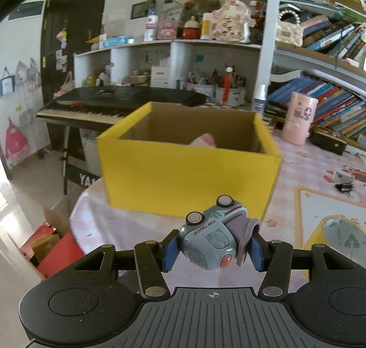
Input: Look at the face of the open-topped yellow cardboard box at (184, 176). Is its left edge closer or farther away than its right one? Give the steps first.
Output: Normal (right, down, forward): (-0.18, 0.55, -0.82)
Result: Farther away
